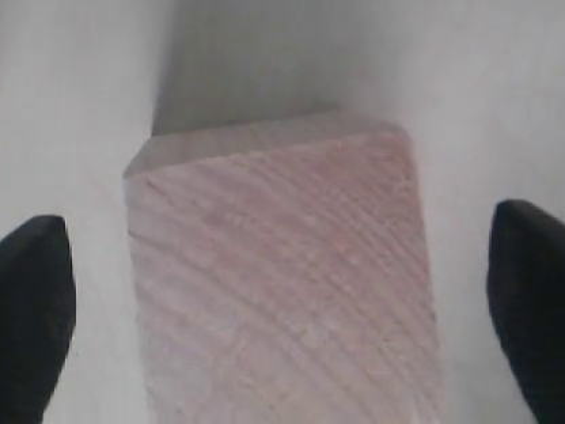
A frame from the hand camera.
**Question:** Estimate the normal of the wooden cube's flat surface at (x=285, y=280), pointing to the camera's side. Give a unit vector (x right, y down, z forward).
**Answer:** [0.10, 0.17, -0.98]

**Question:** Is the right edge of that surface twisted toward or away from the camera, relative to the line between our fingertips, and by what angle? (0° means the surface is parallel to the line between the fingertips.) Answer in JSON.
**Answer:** {"direction": "away", "degrees": 3}

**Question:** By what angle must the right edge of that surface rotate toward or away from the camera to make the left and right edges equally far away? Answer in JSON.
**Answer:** {"turn": "toward", "degrees": 6}

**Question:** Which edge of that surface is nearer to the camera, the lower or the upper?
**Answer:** Upper

